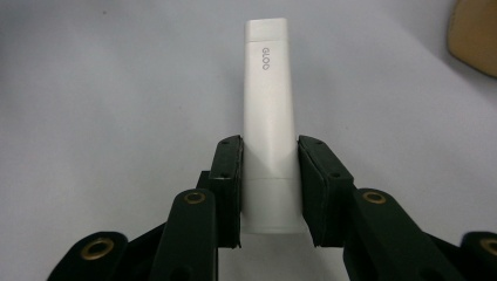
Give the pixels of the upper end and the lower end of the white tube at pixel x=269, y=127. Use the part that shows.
x=265, y=19 and x=272, y=232
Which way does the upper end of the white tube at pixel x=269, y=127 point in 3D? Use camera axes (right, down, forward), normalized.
(0.00, -0.95, 0.31)
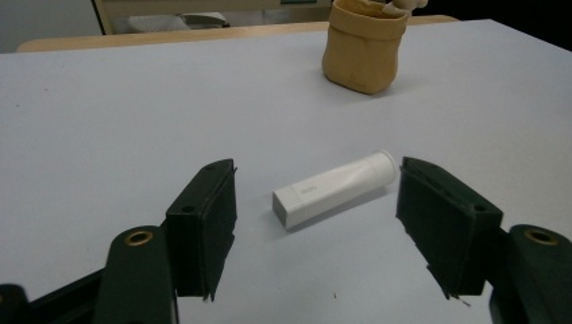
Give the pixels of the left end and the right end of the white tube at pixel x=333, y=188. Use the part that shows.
x=275, y=213 and x=394, y=162
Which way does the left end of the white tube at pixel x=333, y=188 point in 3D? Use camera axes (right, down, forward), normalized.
(-0.88, 0.31, -0.37)
